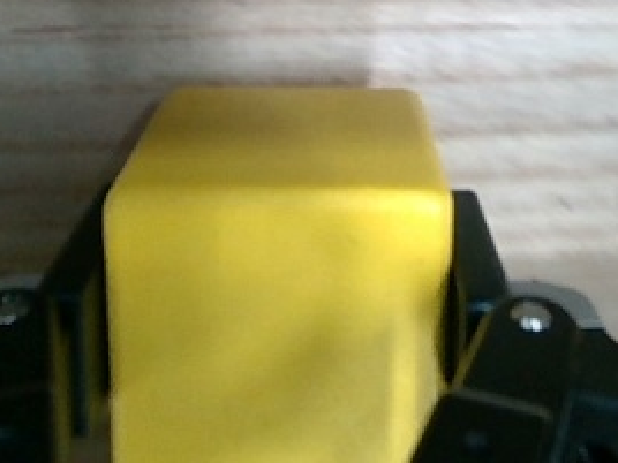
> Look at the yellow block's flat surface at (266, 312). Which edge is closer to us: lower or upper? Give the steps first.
Normal (right, down, forward): [0.01, 0.43, -0.90]
Result: Upper.
